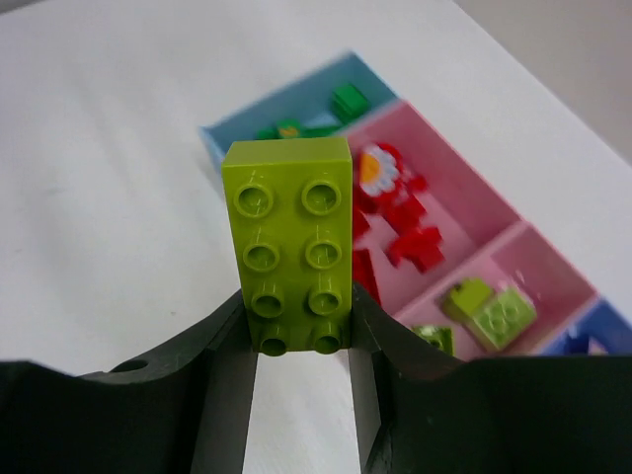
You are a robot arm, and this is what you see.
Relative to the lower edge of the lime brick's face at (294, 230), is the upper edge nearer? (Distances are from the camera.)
yep
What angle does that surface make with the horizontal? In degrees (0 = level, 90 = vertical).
49 deg
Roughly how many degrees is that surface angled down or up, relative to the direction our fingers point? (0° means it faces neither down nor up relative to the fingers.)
23 deg up
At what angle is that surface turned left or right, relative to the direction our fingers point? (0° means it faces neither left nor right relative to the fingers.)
4 deg right
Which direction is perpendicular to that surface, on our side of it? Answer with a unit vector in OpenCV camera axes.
[0.06, 0.44, -0.90]
